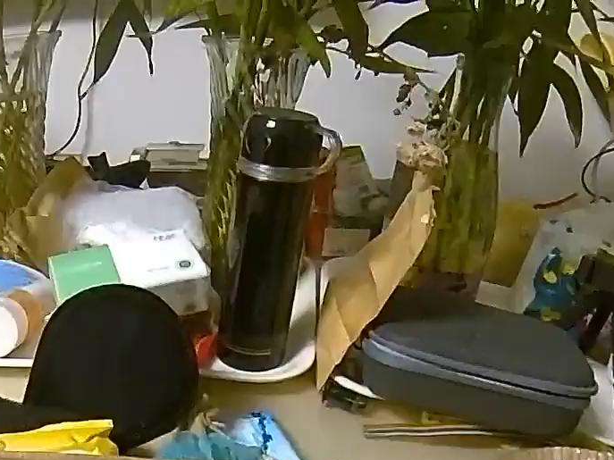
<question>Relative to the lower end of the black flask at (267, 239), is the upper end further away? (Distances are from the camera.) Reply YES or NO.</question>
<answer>NO</answer>
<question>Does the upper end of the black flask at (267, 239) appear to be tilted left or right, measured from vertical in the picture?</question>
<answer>Right.</answer>
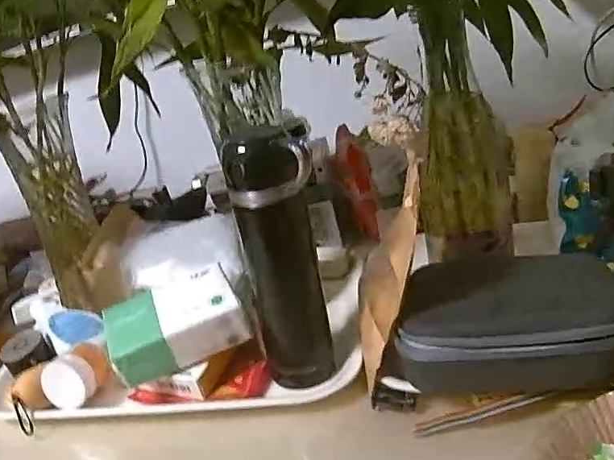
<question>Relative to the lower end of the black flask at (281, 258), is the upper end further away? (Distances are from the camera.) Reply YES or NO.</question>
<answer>NO</answer>
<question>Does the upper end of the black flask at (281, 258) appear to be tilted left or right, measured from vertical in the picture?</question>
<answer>Left.</answer>
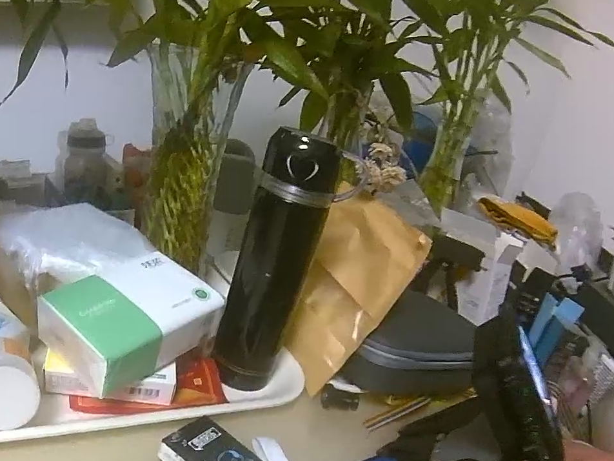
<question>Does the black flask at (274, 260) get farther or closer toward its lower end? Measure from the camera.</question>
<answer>Farther.</answer>
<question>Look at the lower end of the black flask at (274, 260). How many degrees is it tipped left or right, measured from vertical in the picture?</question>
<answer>Left by 18°.</answer>
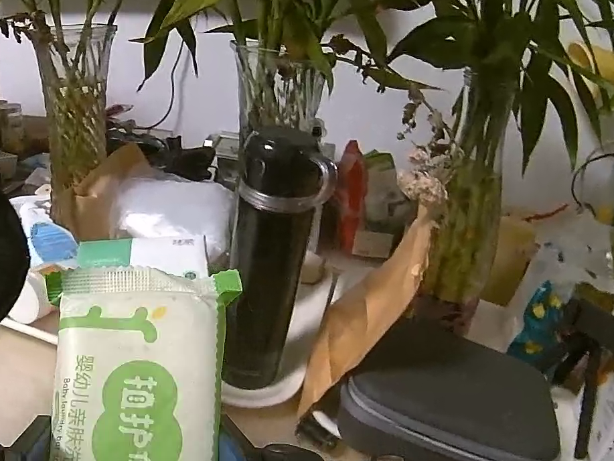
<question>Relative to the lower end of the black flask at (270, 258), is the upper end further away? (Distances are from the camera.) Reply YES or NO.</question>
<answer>NO</answer>
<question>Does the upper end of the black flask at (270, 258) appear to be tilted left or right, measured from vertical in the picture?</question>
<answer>Right.</answer>
